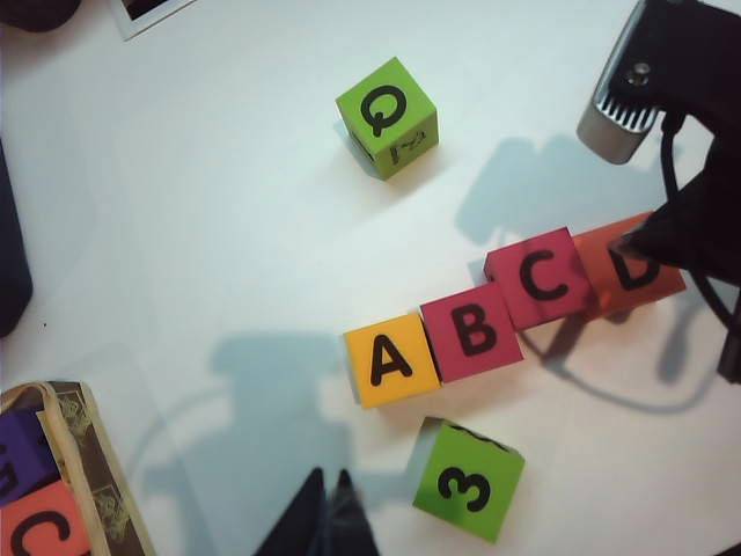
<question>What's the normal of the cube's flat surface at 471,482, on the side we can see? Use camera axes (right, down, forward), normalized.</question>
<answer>x=-0.16, y=-0.20, z=-0.97</answer>
